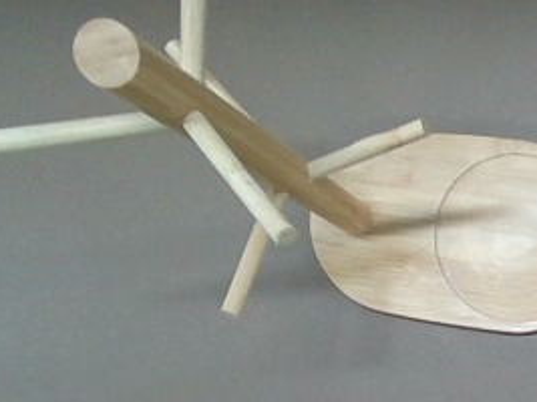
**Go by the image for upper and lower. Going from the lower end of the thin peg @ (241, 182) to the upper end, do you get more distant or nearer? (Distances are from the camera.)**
more distant

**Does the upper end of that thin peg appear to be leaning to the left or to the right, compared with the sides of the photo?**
left

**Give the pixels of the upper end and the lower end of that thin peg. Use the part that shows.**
(188, 115) and (290, 243)

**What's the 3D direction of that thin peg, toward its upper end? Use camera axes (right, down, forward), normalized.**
(-0.45, -0.59, 0.67)

